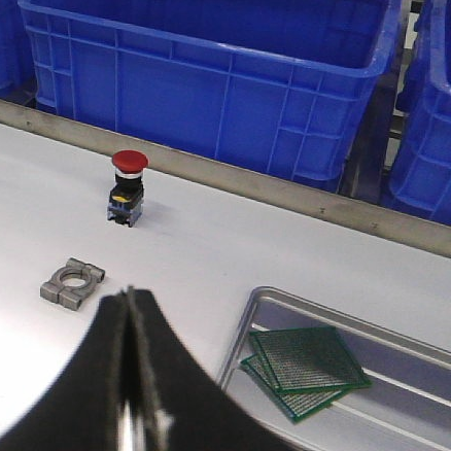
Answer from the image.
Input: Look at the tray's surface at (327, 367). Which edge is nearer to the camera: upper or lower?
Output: Lower.
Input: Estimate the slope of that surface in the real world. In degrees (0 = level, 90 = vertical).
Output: 1 deg.
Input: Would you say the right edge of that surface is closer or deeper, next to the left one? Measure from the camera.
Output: Deeper.
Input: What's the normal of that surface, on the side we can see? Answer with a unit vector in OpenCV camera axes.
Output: (0.18, -0.80, -0.57)
